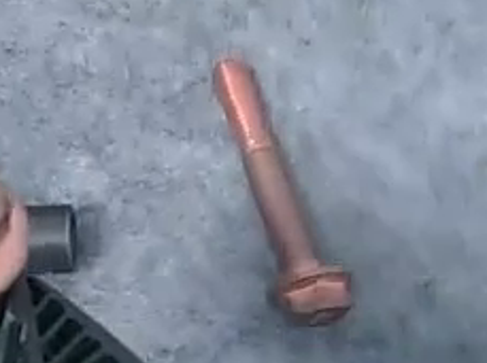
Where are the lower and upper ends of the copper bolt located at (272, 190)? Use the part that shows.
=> (321, 326) and (226, 59)
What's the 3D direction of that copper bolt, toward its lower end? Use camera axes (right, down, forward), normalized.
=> [0.27, 0.85, -0.45]
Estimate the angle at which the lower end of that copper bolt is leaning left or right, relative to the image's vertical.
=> Right by 20°.
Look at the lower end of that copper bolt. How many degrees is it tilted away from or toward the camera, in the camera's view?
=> Toward the camera by 26°.
